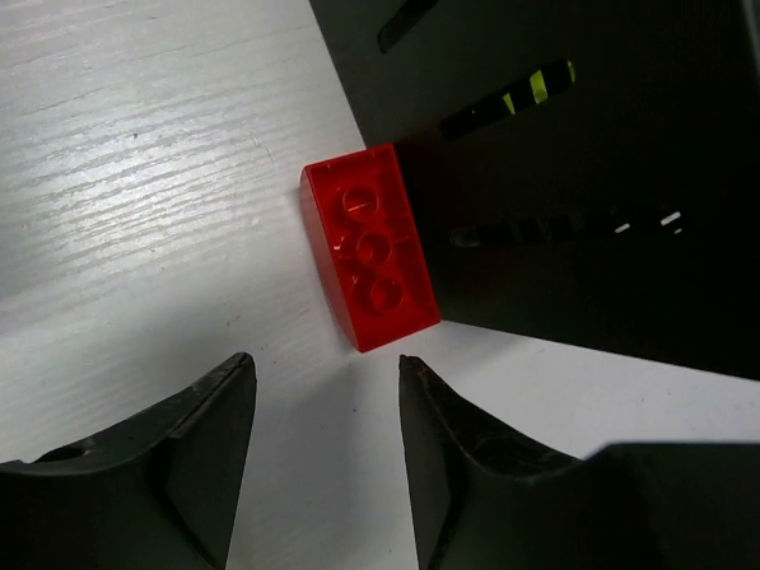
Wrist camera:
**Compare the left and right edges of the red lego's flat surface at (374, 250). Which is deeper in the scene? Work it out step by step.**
Normal (right, down, forward): (0.33, 0.07, -0.94)
Result: the right edge

